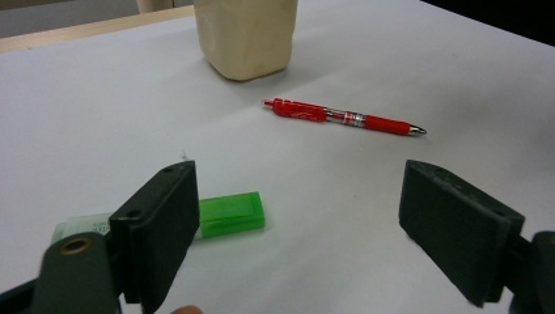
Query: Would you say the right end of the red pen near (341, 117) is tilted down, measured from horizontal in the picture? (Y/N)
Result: Y
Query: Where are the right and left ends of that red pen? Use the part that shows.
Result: (426, 132) and (264, 104)
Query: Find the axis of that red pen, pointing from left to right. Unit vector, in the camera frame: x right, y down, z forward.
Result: x=0.98, y=0.18, z=-0.09
